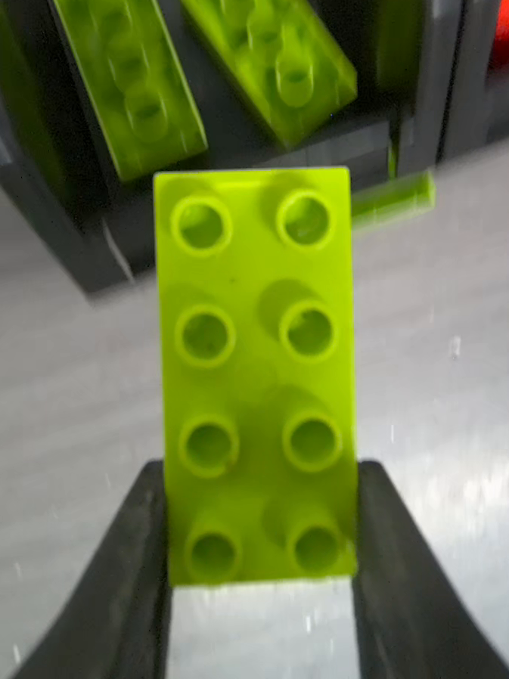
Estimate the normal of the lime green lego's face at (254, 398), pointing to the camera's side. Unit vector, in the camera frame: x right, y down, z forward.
[0.05, 0.23, -0.97]
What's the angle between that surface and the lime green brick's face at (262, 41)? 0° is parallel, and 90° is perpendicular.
7°
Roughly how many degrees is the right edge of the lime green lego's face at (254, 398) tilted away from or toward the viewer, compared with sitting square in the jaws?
2° away
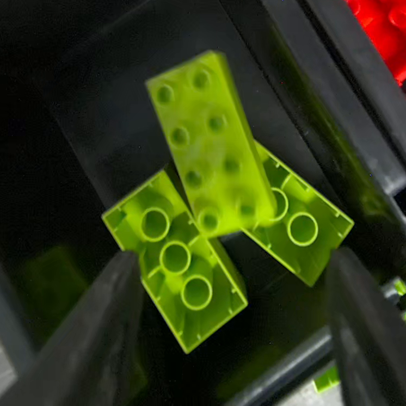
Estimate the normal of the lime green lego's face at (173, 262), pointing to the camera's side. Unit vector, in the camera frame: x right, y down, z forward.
[0.04, 0.23, -0.97]
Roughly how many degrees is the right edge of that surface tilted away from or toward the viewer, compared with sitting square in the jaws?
6° away
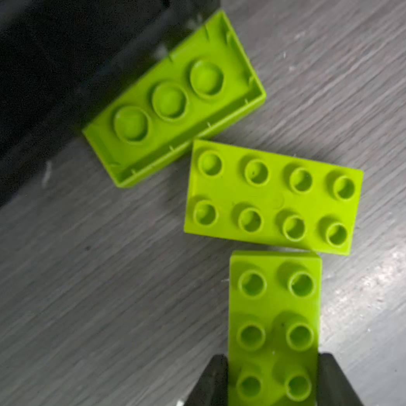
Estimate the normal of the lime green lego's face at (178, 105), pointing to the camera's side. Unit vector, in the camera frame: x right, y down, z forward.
[-0.16, 0.11, -0.98]
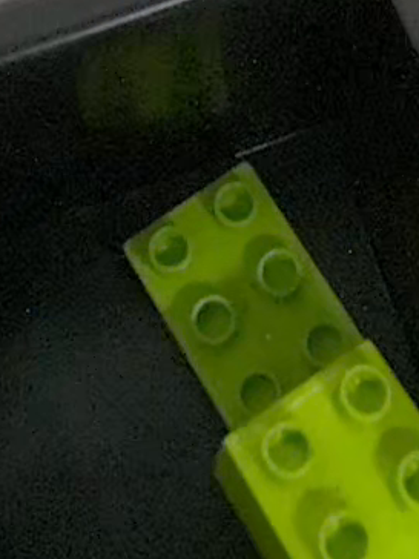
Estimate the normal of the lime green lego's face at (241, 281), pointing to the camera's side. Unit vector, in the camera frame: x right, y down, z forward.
[-0.25, -0.10, -0.96]
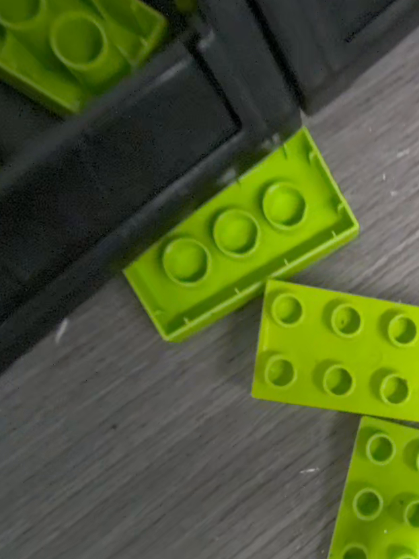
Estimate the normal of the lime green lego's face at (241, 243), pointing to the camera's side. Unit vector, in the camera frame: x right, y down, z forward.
[-0.22, -0.09, -0.97]
